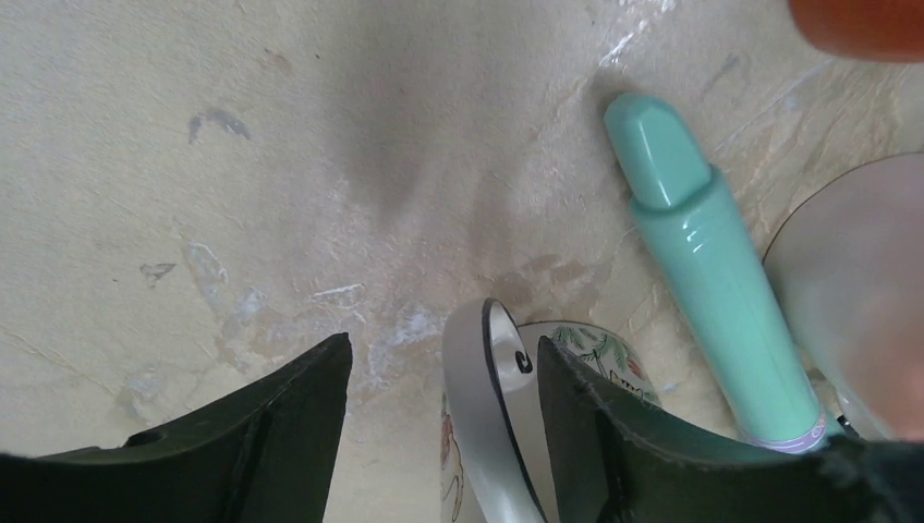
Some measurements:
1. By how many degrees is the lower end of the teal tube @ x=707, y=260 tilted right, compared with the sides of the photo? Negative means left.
26
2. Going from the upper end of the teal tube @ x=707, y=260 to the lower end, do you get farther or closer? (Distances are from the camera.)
Farther
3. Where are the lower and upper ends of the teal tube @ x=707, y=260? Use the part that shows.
x=798, y=453 and x=625, y=93
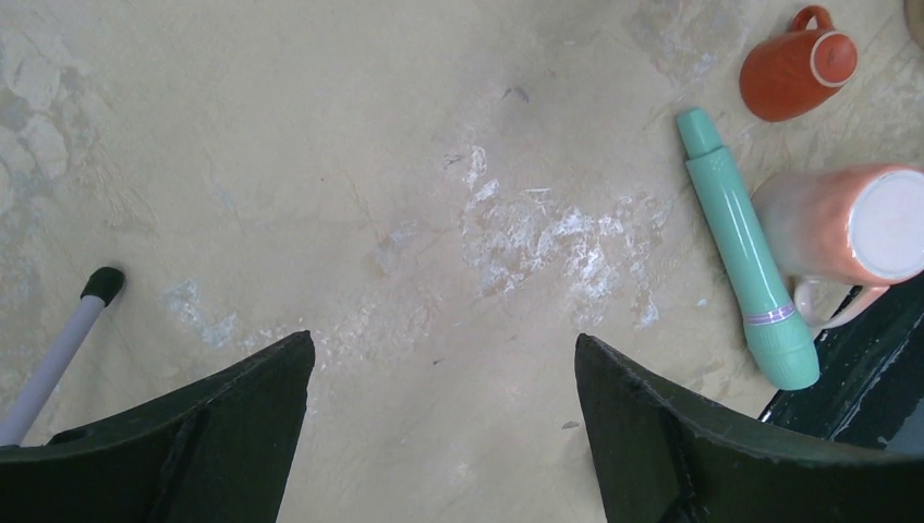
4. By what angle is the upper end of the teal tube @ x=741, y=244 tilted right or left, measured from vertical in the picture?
21 deg left
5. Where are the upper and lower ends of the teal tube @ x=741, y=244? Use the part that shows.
x=689, y=109 and x=796, y=389
